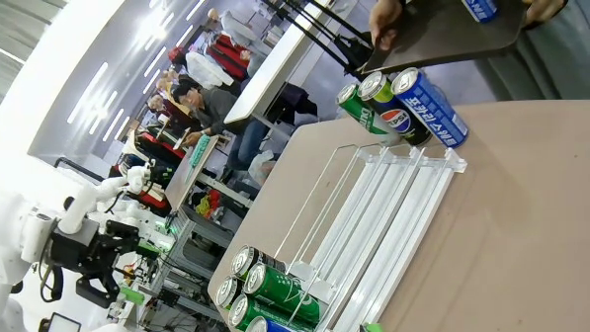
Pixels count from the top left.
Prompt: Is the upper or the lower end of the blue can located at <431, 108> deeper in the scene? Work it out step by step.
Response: Ends: lower <462, 143>; upper <399, 74>
Axis, upper to lower (right, down, forward): [0.76, 0.58, 0.29]
Result: the lower end

